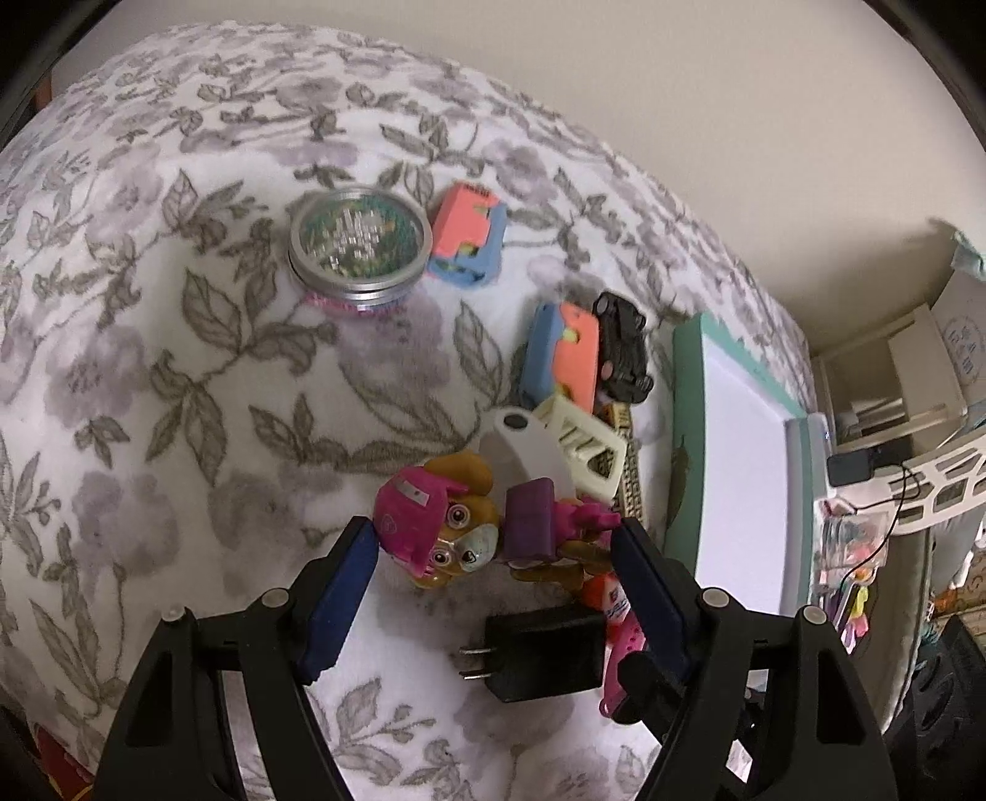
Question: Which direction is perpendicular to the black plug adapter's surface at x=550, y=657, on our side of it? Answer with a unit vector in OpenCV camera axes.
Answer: [0.26, -0.29, -0.92]

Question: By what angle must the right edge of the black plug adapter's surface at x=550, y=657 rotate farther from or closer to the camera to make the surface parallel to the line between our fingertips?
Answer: turn it closer to the camera by 14 degrees

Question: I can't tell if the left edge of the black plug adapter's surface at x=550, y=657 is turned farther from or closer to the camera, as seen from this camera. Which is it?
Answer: closer to the camera

